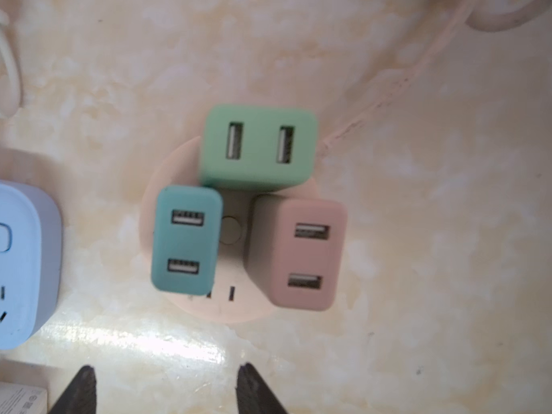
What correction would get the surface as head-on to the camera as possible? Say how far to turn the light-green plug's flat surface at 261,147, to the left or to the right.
turn it left by 13 degrees

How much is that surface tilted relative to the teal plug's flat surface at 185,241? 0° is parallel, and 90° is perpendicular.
4 degrees

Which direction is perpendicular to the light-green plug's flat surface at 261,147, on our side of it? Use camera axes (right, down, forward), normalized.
[0.27, 0.01, -0.96]

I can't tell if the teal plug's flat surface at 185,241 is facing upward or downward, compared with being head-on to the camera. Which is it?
down

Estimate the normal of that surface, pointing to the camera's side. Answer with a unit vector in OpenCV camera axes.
[0.23, 0.08, -0.97]

